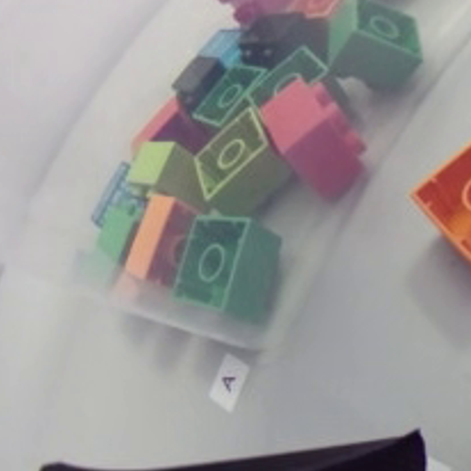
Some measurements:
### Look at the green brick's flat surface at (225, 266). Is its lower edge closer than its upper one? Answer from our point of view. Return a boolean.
False

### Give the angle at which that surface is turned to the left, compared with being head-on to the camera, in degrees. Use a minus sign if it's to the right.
-37

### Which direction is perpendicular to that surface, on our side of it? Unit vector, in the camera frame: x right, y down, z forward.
[0.56, 0.34, -0.76]

